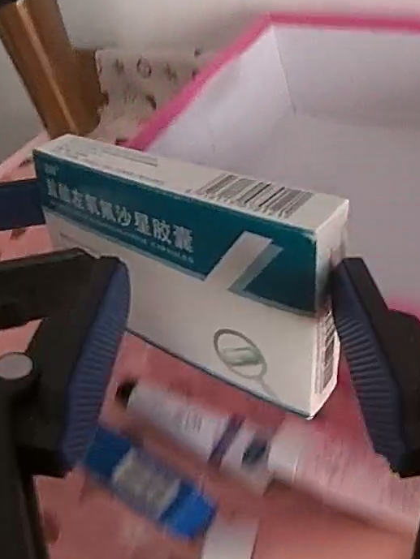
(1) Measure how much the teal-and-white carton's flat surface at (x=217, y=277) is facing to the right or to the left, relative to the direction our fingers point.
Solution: left by 35°
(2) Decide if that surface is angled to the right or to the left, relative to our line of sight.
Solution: left
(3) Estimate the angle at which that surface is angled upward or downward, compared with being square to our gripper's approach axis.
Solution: down by 6°
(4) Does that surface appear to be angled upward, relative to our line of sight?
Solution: no
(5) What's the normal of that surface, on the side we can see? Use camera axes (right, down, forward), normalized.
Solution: (-0.60, 0.48, -0.64)
